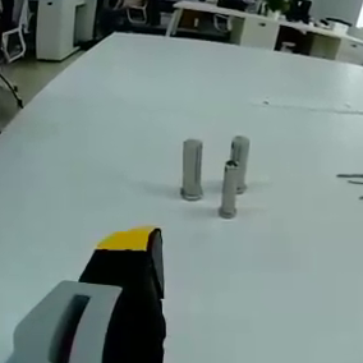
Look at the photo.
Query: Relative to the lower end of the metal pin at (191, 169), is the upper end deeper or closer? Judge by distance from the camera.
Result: closer
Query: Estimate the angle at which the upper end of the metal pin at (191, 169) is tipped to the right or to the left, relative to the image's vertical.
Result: right by 2 degrees
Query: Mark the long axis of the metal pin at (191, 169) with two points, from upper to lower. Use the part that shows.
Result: (193, 139) and (191, 200)
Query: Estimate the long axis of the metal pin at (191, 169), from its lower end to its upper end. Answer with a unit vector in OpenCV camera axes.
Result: x=0.01, y=-0.80, z=-0.60
